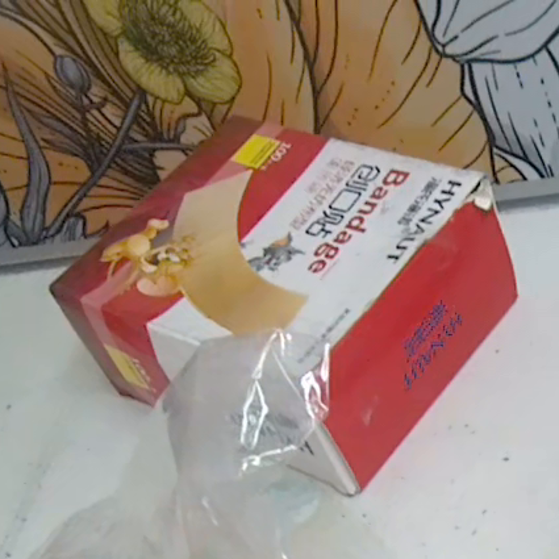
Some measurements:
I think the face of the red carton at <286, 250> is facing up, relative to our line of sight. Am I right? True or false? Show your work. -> Normal (right, down, forward): (-0.43, -0.76, -0.49)
Result: true
